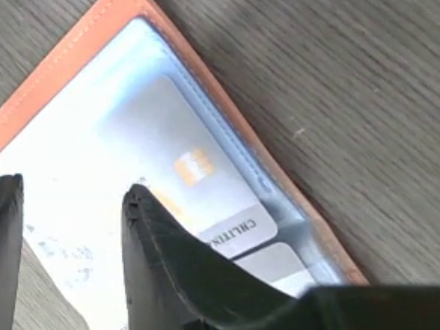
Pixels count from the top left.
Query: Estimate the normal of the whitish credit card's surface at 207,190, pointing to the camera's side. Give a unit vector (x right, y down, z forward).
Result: x=-0.34, y=0.38, z=-0.86
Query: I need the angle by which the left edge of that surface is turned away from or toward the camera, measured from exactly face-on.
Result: 23 degrees away
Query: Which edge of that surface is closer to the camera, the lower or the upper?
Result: upper
